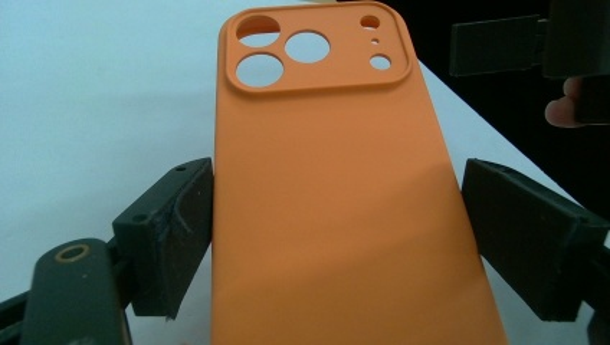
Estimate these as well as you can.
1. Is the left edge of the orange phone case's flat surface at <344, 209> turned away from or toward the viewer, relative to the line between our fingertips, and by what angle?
toward by 1°
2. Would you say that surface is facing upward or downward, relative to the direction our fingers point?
up
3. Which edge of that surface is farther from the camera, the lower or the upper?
upper
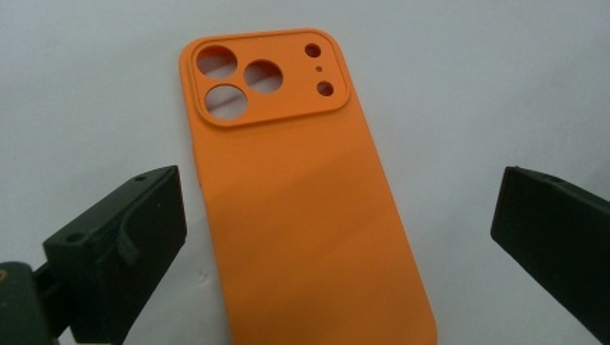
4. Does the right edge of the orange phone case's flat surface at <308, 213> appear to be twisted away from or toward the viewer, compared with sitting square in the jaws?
away
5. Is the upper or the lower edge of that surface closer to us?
lower
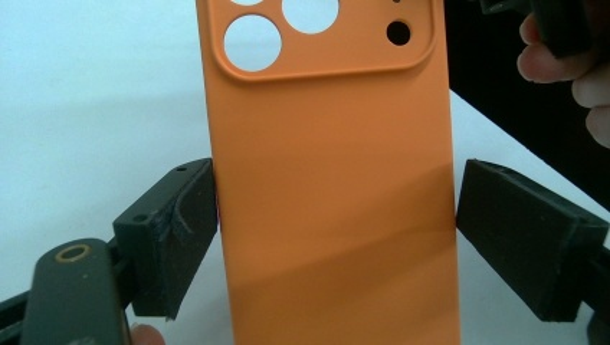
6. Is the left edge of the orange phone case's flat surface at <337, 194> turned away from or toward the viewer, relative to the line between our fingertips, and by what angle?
toward by 2°
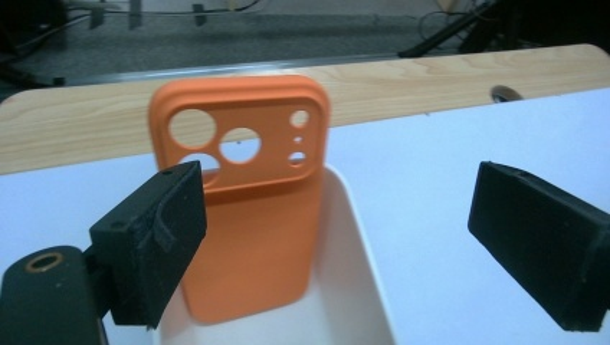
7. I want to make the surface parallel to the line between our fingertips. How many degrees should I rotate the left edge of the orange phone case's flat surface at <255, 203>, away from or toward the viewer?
turn it away from the viewer by 14°
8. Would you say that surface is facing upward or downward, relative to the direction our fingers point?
down
